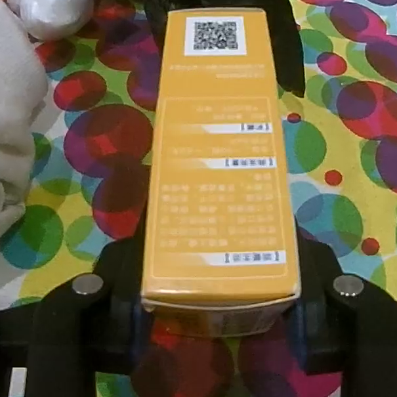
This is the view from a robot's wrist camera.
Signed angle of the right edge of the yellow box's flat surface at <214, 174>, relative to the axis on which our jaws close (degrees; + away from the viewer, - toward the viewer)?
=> -1
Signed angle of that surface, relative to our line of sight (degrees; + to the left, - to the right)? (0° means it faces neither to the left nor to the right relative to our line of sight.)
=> 1
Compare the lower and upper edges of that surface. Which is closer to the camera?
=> Lower.
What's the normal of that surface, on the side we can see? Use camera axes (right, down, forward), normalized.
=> (-0.06, -0.42, -0.91)
